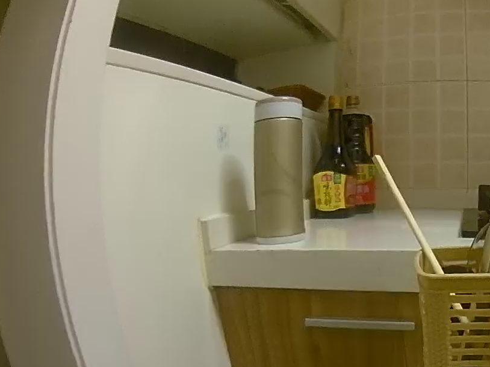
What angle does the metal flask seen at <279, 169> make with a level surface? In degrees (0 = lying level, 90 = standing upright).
87°
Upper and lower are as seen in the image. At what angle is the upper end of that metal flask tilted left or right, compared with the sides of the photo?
1° left
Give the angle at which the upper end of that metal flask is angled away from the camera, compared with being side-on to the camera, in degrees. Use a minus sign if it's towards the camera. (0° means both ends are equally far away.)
3
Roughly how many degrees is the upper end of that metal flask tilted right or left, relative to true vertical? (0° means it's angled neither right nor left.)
3° right
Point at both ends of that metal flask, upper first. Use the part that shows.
<279, 95> and <282, 242>
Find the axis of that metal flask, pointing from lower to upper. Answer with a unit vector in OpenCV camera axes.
x=-0.07, y=-1.00, z=0.02
